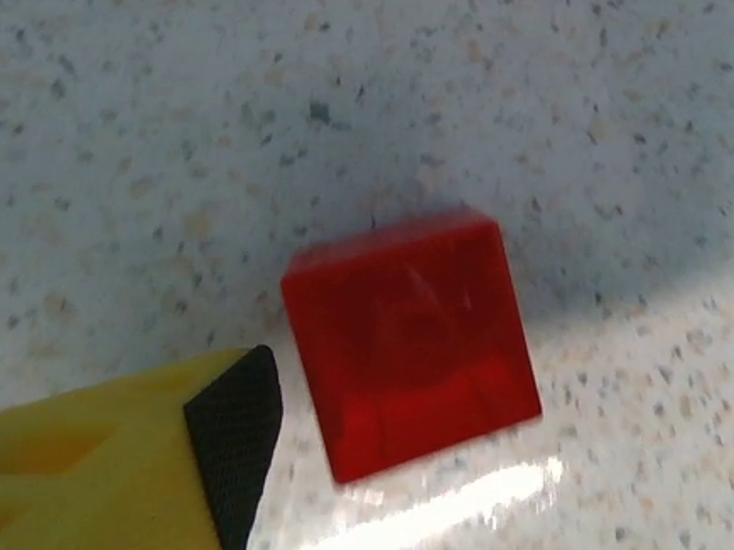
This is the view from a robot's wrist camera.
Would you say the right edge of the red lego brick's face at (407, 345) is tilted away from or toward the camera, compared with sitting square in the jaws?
away from the camera
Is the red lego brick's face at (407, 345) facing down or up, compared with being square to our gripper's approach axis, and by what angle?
up by 22 deg
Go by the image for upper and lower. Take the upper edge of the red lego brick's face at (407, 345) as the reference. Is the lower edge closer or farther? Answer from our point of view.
farther
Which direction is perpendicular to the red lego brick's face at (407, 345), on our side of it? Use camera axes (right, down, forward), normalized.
x=-0.01, y=0.28, z=-0.96
